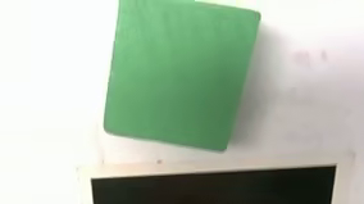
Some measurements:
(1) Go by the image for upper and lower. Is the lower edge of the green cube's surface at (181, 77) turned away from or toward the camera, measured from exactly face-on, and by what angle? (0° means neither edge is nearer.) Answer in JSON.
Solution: {"direction": "away", "degrees": 6}
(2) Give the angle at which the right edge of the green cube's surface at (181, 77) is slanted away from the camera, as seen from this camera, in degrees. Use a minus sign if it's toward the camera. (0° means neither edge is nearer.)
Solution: 2
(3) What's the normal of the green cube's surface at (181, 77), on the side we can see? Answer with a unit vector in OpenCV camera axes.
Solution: x=0.03, y=0.15, z=-0.99
